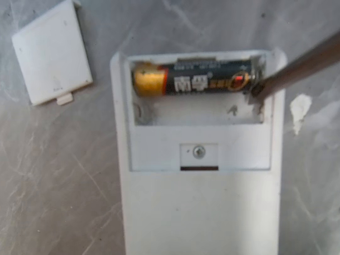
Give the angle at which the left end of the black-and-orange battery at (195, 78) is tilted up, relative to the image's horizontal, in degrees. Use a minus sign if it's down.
-3
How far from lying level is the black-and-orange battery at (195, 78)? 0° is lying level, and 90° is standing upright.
17 degrees
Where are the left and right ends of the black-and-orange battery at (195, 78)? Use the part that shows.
(132, 81) and (257, 75)
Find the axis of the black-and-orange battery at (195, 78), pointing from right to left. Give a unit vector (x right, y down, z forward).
[-0.97, 0.05, 0.22]
